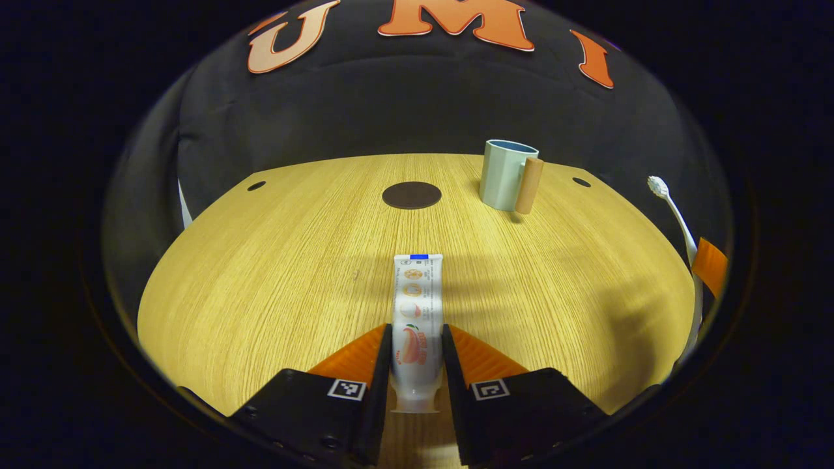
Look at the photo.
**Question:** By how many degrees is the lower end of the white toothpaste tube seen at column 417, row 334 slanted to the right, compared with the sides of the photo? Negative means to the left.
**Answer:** -1

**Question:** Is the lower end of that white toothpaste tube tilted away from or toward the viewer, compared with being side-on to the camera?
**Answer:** Toward

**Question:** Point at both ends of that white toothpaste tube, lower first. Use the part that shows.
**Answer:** column 414, row 412 and column 418, row 254

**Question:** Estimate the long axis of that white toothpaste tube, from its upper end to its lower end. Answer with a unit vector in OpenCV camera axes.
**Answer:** x=-0.02, y=0.75, z=-0.67

